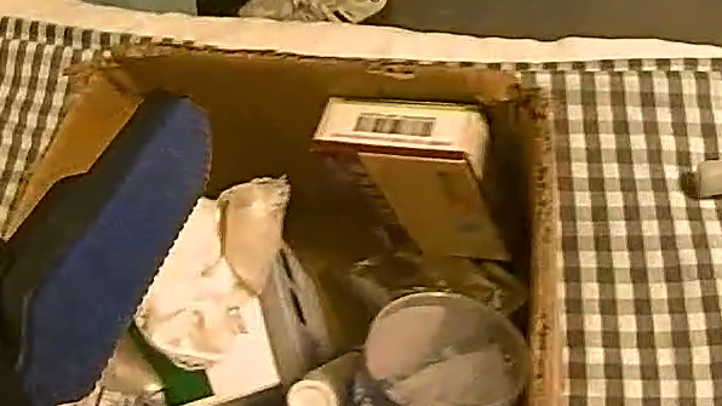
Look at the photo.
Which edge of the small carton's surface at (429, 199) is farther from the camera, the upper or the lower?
lower
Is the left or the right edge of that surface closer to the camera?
right
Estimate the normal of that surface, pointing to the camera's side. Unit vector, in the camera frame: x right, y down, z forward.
[-0.29, 0.86, -0.42]
